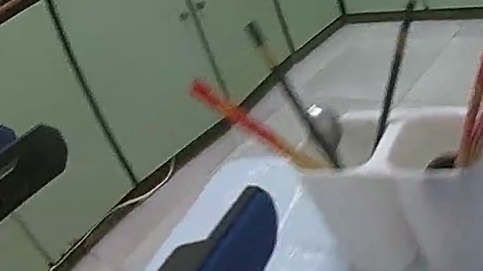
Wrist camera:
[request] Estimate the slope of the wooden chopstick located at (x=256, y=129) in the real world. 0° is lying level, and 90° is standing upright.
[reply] 59°
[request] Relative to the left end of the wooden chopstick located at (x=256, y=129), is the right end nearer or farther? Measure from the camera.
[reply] farther
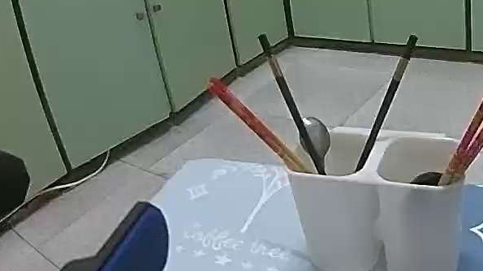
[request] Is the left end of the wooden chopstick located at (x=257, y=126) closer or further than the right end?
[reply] closer
